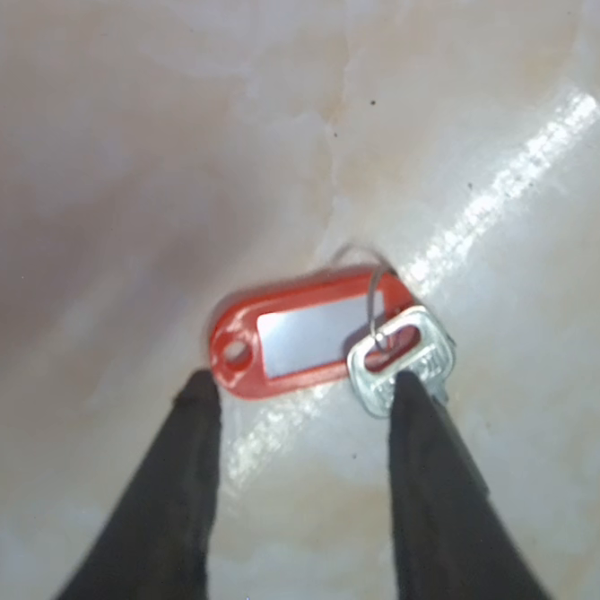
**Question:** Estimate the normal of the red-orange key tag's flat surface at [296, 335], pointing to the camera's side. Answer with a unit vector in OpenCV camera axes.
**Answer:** [0.19, 0.39, -0.90]

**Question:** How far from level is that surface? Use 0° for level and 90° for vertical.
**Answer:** 2°

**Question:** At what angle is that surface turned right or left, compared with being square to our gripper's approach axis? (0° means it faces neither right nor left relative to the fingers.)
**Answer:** 11° right

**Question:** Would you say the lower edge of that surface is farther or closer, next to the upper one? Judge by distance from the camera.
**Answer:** farther

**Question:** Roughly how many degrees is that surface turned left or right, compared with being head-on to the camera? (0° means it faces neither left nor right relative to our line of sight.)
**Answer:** 12° right

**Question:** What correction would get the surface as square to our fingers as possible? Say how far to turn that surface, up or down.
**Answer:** turn it 24° down

